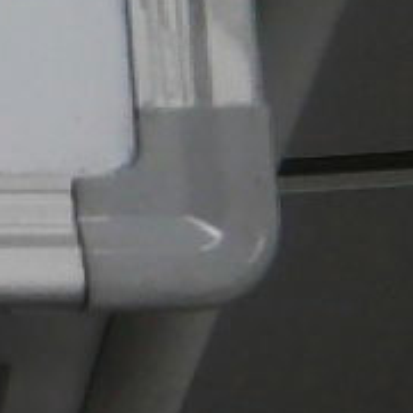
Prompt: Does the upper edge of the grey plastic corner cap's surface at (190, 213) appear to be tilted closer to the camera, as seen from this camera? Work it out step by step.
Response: Normal (right, down, forward): x=0.37, y=-0.14, z=-0.92
Result: no

